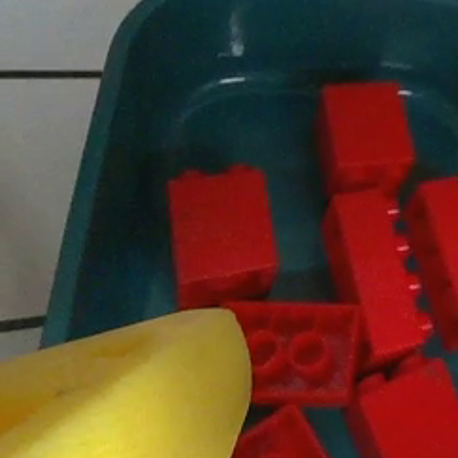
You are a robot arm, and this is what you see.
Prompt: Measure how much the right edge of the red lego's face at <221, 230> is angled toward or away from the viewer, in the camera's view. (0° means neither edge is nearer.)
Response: 4 degrees away

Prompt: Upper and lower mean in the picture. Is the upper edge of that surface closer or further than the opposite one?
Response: further

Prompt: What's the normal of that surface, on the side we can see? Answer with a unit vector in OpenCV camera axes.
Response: [0.08, -0.35, -0.93]

